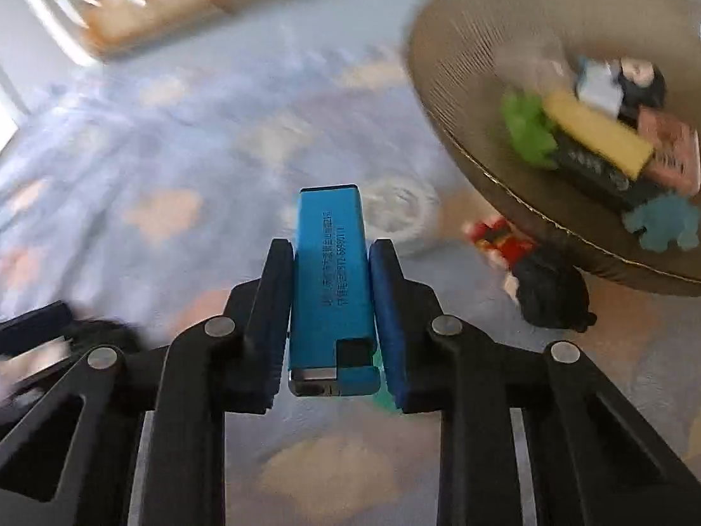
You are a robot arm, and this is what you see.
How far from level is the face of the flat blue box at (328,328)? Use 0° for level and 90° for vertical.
12 deg
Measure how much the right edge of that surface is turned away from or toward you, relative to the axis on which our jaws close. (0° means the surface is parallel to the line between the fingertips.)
4 deg toward me
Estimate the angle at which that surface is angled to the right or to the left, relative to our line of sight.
4 deg to the left
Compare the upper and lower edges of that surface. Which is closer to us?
The lower edge
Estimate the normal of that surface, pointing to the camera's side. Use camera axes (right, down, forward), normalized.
x=-0.03, y=-0.63, z=-0.78
